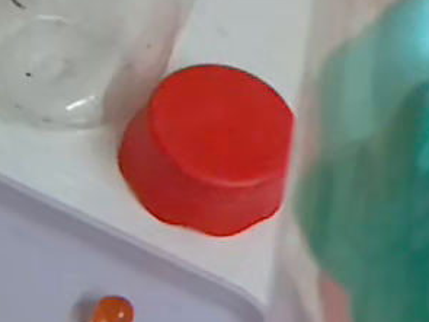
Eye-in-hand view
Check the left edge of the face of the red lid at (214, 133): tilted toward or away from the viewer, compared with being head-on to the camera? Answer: toward
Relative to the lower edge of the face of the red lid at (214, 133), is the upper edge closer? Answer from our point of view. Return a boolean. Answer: false
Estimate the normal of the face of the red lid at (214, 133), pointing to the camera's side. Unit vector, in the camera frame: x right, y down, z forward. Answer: x=0.25, y=-0.56, z=-0.79
